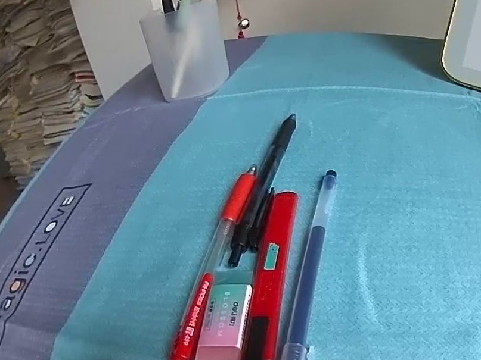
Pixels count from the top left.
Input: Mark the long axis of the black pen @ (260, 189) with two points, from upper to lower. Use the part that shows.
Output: (293, 114) and (231, 266)
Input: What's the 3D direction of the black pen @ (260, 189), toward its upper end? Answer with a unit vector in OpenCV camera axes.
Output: (0.29, -0.64, 0.72)
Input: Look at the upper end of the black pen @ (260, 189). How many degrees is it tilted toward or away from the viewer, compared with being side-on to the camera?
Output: Away by 48 degrees.
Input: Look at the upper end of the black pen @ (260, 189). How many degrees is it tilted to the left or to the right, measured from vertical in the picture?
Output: Right by 22 degrees.
